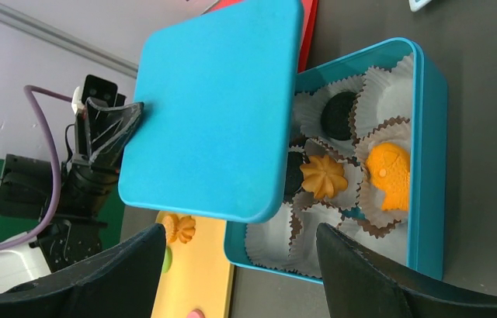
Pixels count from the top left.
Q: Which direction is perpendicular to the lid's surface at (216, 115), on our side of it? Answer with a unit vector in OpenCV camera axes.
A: (-0.55, -0.22, -0.81)
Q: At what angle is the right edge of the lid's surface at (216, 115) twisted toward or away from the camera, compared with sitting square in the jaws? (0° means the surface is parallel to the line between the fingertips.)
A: Toward by 34°
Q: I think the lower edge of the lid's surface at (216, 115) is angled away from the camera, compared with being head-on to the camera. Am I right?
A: No
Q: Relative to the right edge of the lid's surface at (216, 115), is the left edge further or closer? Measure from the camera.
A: Further
